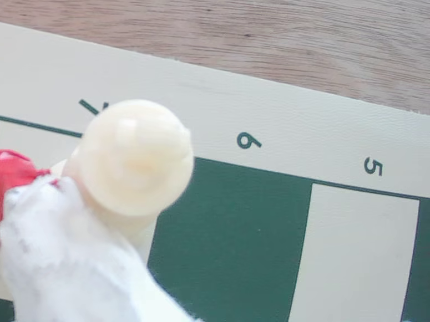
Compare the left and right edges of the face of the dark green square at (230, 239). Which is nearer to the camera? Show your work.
Normal (right, down, forward): (0.30, -0.25, -0.92)
Result: left
